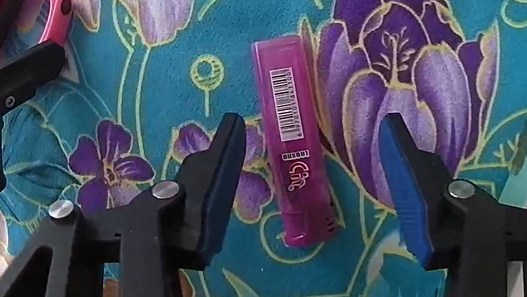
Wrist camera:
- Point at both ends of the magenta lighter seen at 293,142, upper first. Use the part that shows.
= 276,37 and 312,245
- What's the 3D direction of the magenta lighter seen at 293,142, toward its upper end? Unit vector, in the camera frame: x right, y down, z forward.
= (-0.16, -0.98, -0.10)
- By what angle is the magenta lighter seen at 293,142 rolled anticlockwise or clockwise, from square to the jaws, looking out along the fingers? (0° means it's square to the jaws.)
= 11° anticlockwise
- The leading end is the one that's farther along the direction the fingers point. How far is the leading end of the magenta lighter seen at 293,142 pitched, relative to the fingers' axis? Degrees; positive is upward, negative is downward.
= 63
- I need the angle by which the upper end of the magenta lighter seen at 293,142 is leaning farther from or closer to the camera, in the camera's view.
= 6° closer
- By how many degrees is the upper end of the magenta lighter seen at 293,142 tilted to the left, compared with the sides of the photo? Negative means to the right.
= 10
